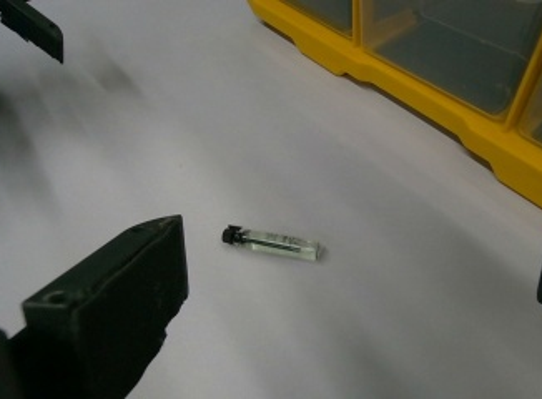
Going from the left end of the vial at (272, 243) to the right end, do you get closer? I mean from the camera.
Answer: yes
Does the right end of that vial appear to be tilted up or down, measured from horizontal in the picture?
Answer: down
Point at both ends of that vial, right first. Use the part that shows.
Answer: (320, 253) and (222, 233)
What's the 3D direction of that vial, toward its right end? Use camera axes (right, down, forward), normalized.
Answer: (0.94, 0.18, -0.28)
